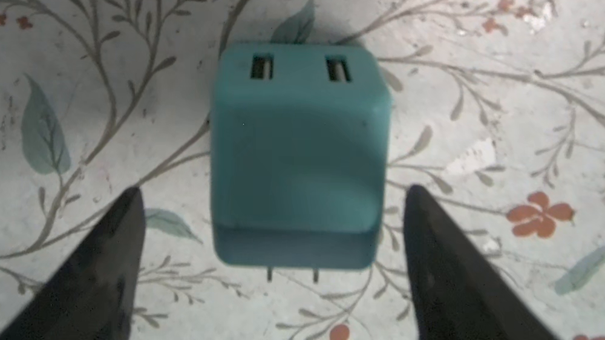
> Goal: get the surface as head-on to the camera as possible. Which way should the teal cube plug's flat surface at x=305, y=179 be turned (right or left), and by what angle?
turn it left by 3°
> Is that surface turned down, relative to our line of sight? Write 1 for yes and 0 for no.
1
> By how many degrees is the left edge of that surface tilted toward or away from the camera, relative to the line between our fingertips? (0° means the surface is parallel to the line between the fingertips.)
away by 2°
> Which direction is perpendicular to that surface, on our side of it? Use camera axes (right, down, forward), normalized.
[0.03, 0.58, -0.81]
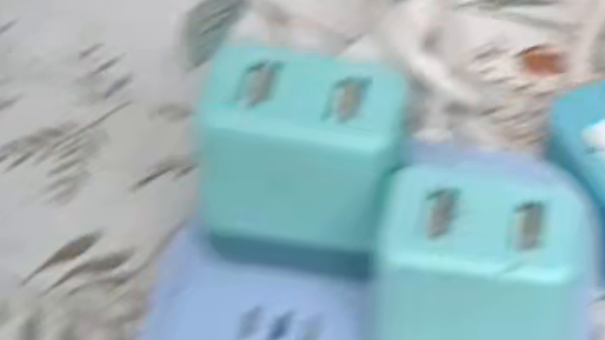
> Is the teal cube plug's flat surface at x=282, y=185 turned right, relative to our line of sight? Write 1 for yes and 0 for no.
0
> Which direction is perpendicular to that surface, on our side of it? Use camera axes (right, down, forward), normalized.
[-0.26, 0.69, -0.67]
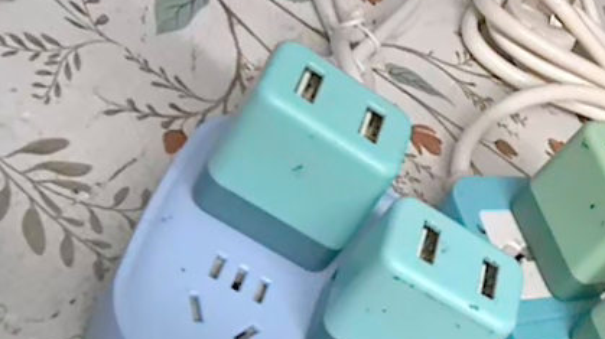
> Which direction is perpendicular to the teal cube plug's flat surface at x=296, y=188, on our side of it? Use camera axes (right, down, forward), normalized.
[-0.28, 0.61, -0.75]
